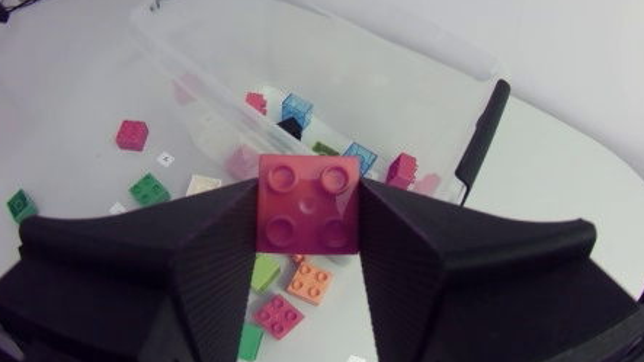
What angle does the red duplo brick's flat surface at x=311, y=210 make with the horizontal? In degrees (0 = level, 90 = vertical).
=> 35°.
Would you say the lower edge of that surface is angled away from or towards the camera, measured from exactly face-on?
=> Away from the camera.
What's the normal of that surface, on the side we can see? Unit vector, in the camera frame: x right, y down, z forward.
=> (0.03, 0.09, -1.00)
